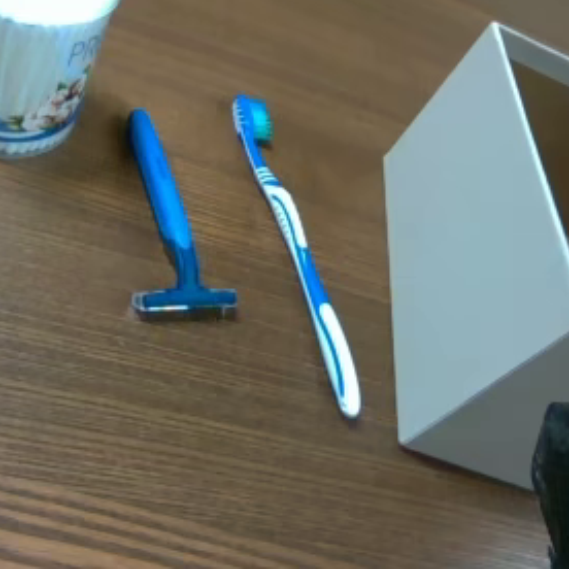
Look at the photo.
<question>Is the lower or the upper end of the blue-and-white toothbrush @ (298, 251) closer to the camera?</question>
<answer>The lower end.</answer>
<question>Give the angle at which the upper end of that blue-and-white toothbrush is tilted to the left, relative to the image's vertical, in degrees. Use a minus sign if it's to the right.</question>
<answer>21</answer>
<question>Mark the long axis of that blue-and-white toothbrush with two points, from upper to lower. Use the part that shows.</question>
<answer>(237, 96) and (361, 414)</answer>
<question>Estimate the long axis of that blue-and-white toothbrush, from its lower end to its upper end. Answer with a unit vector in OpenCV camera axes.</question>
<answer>(-0.30, -0.83, 0.48)</answer>
